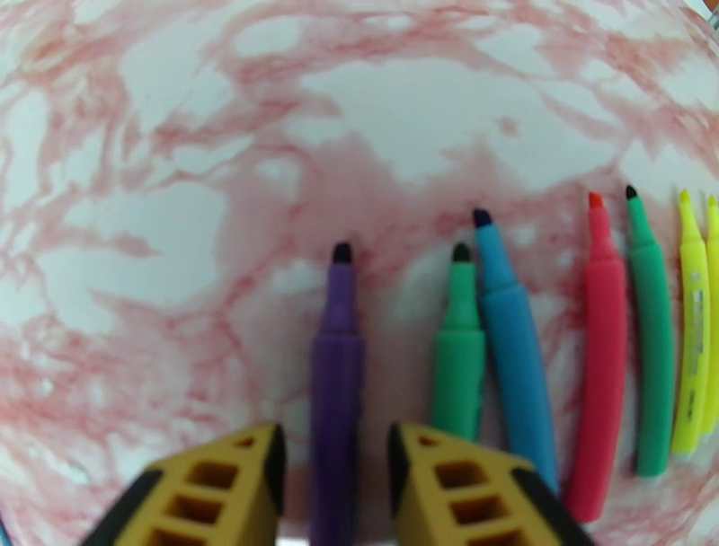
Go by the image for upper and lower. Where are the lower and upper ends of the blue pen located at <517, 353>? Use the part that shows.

<538, 497> and <478, 208>

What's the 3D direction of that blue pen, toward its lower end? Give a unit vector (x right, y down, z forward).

(0.22, 0.95, -0.20)

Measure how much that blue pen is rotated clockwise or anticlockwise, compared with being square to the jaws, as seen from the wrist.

Anticlockwise by 16 degrees.

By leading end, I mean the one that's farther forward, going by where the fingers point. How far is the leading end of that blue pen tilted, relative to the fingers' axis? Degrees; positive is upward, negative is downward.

48

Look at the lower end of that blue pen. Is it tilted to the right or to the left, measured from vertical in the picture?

To the right.

